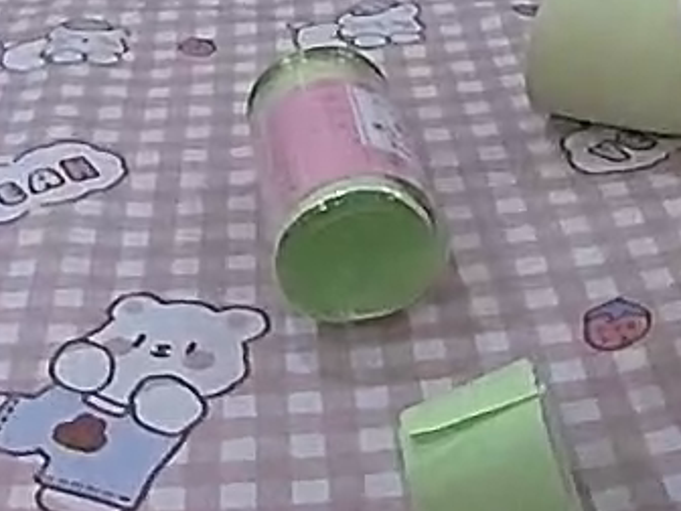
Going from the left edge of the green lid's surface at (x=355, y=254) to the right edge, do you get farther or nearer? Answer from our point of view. farther
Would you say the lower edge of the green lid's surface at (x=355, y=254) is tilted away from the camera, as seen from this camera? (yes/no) yes
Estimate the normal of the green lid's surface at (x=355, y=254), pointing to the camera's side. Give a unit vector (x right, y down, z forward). [0.12, 0.50, -0.86]
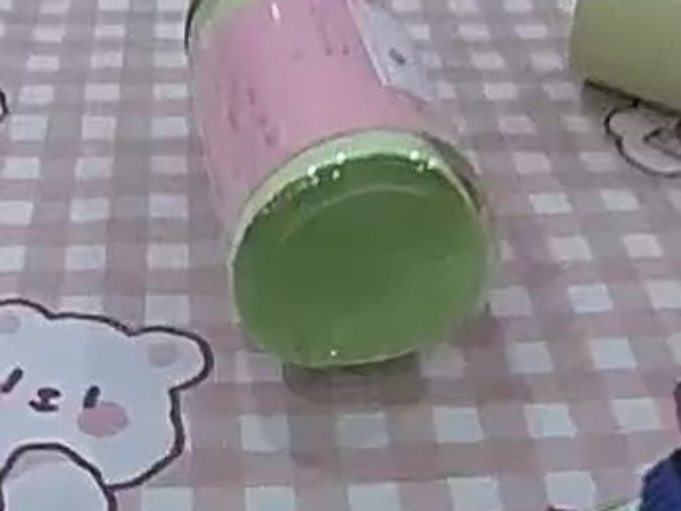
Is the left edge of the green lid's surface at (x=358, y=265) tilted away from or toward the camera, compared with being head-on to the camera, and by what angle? toward by 14°
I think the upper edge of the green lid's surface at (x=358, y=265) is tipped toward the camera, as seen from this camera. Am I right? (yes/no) yes
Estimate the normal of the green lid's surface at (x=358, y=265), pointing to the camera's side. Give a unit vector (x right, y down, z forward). [0.19, 0.53, -0.83]
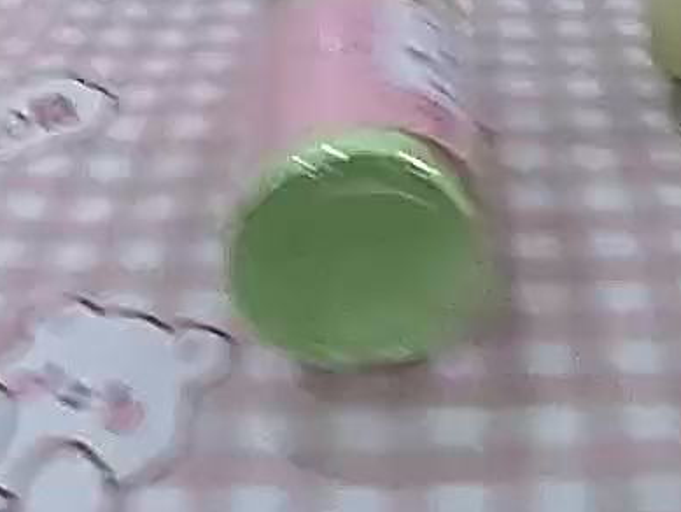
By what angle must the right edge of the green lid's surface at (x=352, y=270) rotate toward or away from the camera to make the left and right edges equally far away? 0°
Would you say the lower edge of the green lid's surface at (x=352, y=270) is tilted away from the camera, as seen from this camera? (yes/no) yes
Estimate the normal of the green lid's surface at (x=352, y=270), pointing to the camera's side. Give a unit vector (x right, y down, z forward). [-0.01, 0.55, -0.84]
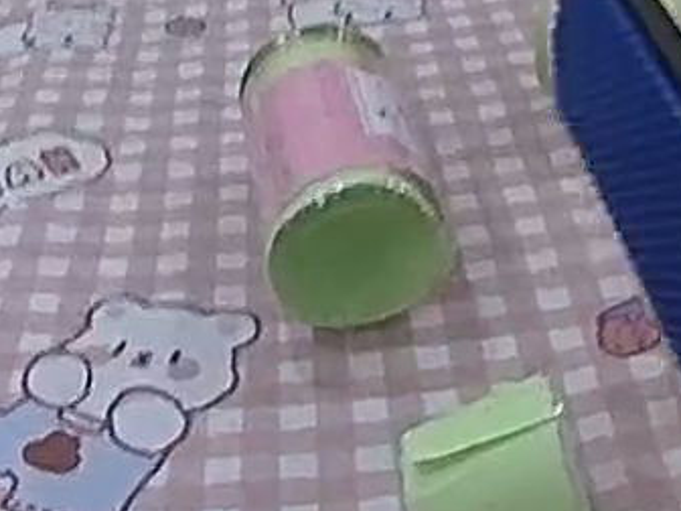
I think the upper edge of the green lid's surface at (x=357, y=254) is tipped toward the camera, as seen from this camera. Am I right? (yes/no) yes
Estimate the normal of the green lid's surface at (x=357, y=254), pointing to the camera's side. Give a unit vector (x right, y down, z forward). [0.14, 0.52, -0.84]
